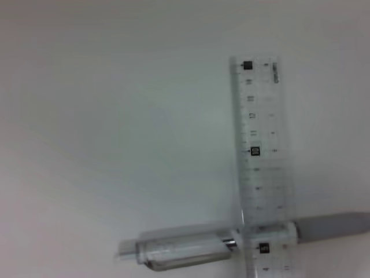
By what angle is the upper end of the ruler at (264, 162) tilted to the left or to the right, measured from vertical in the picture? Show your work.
Ends: upper (257, 54); lower (273, 277)
Result: 4 deg left.
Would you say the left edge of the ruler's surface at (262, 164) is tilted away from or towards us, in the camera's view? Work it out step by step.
Normal (right, down, forward): [0.08, -0.14, -0.99]
Result: Towards.
